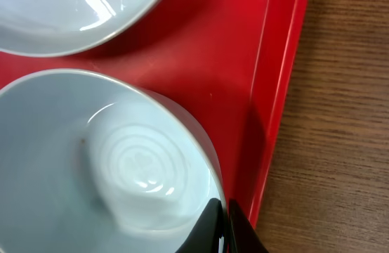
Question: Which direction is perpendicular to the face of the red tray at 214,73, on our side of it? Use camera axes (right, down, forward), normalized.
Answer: [-0.29, 0.25, -0.92]

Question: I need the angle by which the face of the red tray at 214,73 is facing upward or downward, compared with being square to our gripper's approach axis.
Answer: up by 10 degrees

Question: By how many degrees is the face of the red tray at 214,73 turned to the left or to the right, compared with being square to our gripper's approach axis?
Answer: left by 10 degrees

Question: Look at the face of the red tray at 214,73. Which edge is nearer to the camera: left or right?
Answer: right

